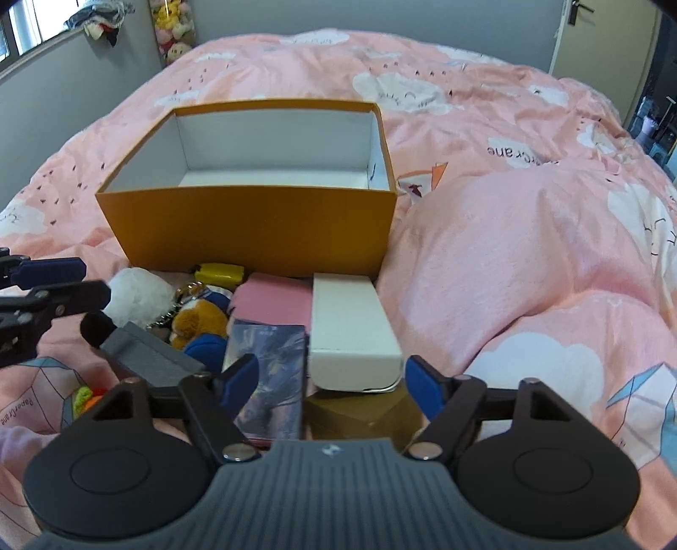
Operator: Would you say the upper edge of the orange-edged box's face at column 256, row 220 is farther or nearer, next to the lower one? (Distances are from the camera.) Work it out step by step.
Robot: Normal (right, down, forward): [-0.02, 0.78, -0.63]
Result: nearer
